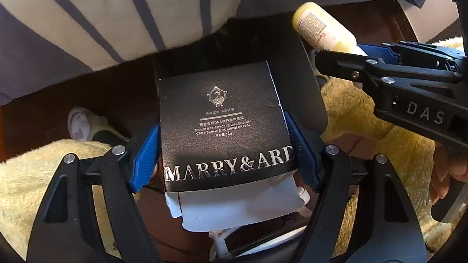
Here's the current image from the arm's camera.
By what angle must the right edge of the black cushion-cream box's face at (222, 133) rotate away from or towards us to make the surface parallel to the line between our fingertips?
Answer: Turn it away from us by 3 degrees
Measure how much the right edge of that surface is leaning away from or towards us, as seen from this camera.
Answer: Towards by 3 degrees
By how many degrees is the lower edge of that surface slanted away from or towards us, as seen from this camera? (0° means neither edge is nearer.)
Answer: Towards by 12 degrees
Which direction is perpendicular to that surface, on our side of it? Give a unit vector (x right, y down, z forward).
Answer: (0.01, -0.22, -0.97)
